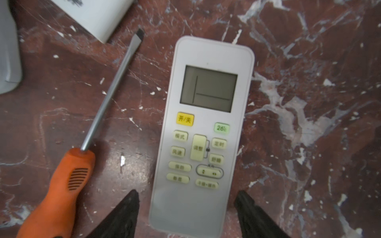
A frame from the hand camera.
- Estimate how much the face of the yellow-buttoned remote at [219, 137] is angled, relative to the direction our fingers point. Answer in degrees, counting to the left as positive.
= 6
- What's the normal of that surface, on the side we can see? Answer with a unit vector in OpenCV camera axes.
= (-0.05, 0.06, -1.00)
